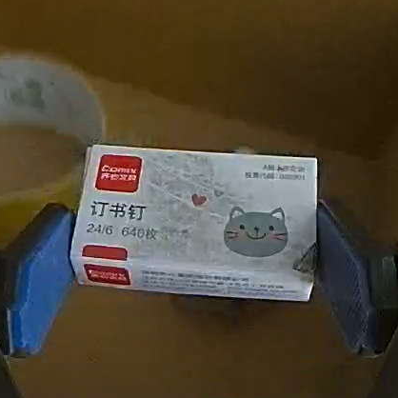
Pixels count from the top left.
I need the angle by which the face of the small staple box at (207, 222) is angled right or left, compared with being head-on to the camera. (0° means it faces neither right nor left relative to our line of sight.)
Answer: Left by 2 deg.
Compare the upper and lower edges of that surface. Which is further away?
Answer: The upper edge.
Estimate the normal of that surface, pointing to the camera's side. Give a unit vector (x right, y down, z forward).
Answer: [-0.04, -0.49, -0.87]
